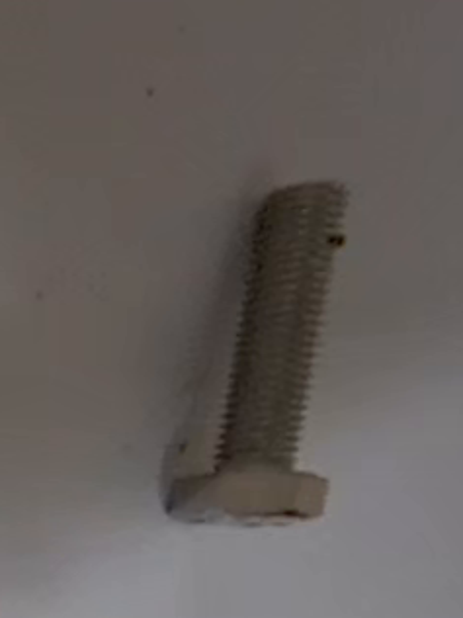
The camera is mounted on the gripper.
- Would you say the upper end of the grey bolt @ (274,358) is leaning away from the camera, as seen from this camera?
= yes
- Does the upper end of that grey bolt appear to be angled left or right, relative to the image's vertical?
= right
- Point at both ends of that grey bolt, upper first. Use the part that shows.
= (307,182) and (243,523)
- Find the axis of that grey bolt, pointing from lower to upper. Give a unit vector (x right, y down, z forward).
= [0.04, -0.98, 0.21]
